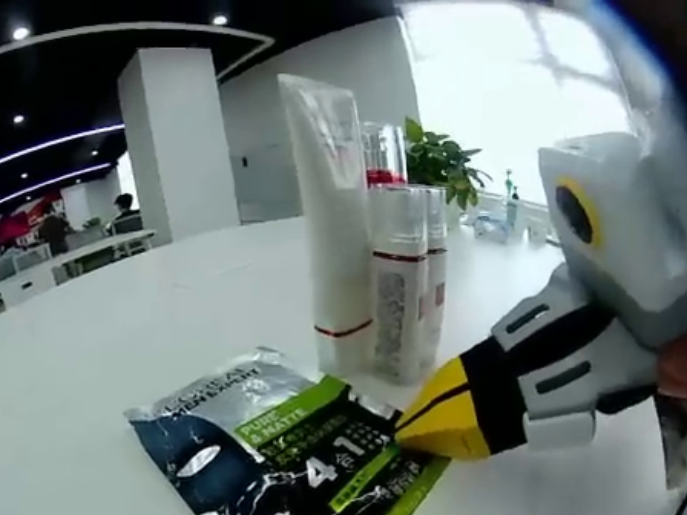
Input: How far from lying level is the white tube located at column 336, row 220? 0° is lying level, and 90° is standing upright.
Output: 84°
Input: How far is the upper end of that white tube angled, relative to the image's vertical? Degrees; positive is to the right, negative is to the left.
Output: -6
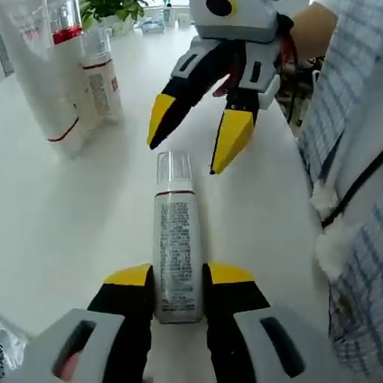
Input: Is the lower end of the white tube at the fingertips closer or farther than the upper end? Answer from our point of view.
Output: closer
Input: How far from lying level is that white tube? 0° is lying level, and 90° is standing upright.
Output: 1°
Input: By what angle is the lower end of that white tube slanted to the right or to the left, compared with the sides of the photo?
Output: right by 2°
